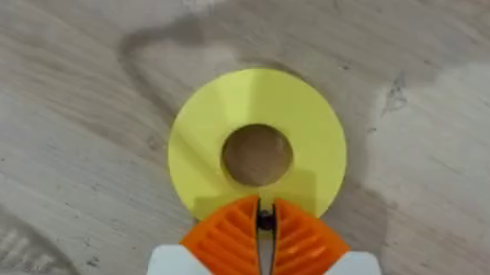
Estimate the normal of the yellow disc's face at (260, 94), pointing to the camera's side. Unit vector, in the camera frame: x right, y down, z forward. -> [-0.04, 0.16, -0.99]
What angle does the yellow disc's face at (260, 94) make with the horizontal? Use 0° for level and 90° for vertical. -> 1°
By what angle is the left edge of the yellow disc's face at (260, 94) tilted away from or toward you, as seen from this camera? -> 0°
